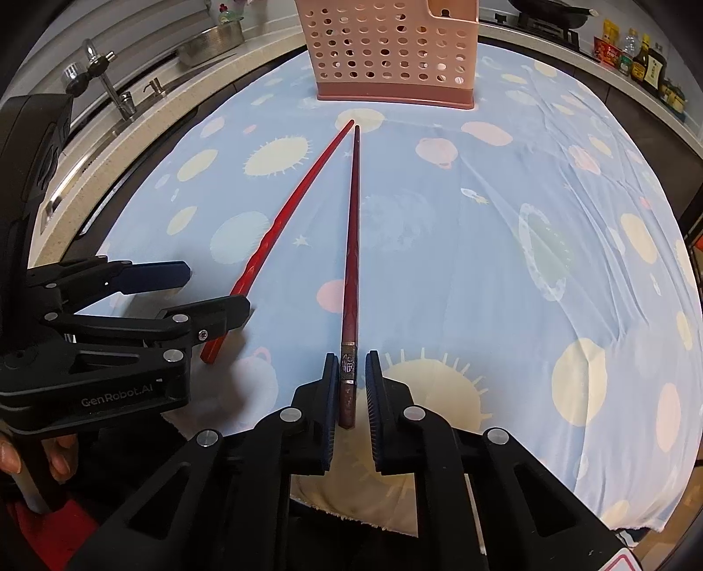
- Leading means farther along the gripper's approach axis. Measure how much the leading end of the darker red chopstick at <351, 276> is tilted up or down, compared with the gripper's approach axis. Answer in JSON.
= {"direction": "up", "degrees": 48}
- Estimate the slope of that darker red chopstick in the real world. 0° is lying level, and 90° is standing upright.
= 1°
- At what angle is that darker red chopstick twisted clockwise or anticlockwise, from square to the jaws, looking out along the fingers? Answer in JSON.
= {"direction": "clockwise", "degrees": 2}
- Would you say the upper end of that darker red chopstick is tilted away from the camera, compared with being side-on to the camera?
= yes
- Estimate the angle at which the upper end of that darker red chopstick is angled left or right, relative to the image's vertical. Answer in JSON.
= {"direction": "right", "degrees": 2}
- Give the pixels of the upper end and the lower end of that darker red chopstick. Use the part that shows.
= <357, 125> and <346, 428>
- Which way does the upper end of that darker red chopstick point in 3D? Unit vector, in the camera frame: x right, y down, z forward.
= x=0.03, y=-0.88, z=0.48
